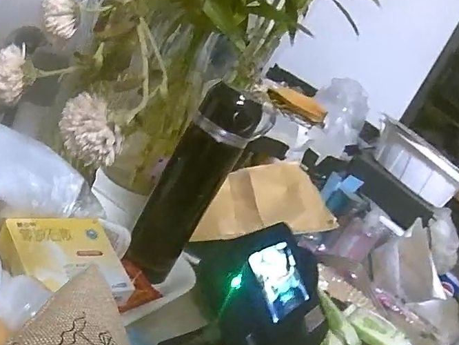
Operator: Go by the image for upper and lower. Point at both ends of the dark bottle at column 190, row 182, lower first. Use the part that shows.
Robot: column 140, row 275 and column 240, row 91
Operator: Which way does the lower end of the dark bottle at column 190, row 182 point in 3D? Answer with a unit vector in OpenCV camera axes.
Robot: (-0.48, 0.84, 0.24)
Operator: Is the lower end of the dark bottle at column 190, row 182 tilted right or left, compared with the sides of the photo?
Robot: Left.
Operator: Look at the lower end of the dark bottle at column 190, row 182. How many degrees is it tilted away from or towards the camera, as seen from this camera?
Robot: 18 deg away.
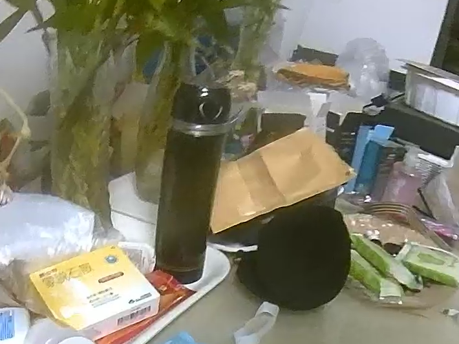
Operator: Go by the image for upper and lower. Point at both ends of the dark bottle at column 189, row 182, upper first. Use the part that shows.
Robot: column 208, row 85 and column 174, row 281
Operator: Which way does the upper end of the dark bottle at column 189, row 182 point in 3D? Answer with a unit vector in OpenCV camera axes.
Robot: (0.19, -0.93, -0.30)
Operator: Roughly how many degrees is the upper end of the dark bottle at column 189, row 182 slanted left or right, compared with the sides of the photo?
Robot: 10 deg right.
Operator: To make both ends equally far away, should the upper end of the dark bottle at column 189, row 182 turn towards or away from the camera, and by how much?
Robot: Turn it 21 deg away from the camera.
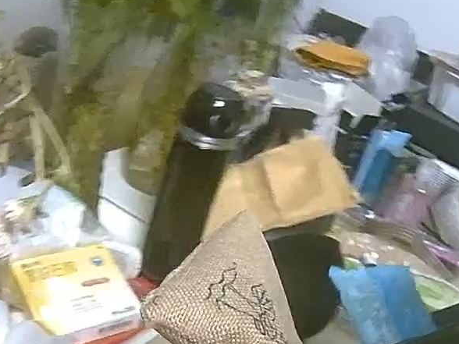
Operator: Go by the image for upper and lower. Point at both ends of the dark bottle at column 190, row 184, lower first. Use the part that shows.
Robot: column 155, row 282 and column 228, row 88
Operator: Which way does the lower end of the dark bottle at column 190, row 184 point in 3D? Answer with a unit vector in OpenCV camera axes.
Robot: (-0.35, 0.86, 0.37)
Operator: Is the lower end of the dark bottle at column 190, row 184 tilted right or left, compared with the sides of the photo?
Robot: Left.
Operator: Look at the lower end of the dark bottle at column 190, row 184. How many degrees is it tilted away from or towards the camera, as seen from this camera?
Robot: 25 deg away.
